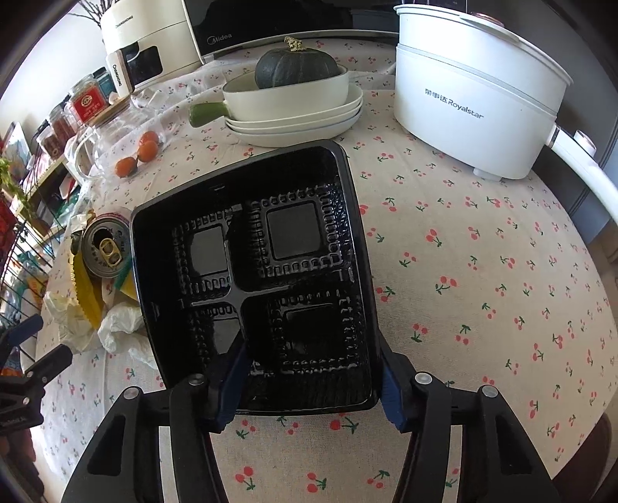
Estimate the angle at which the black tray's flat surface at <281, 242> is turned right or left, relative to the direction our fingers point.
Left by 10°
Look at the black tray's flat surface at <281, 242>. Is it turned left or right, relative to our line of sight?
Left
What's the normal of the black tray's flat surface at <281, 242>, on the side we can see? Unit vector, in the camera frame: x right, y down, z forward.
x=-0.16, y=-0.09, z=-0.98
